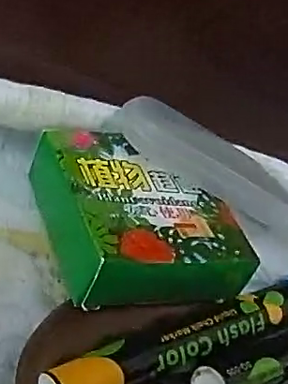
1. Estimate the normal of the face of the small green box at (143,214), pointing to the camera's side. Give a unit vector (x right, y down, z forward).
x=0.40, y=-0.74, z=-0.54
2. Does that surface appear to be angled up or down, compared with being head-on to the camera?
up
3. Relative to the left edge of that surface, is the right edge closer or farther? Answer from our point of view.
farther
